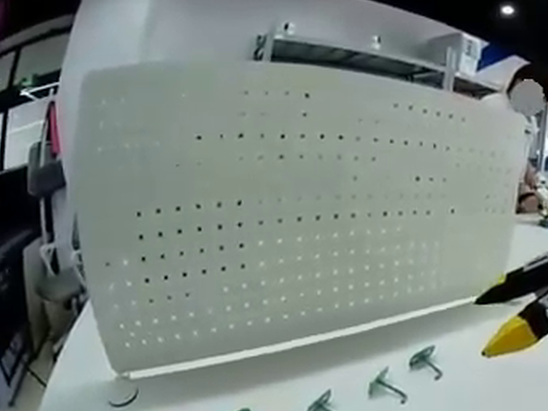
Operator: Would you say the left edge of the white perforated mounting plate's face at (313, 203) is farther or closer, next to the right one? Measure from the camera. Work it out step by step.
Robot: Normal (right, down, forward): x=0.21, y=0.14, z=-0.97
Result: closer
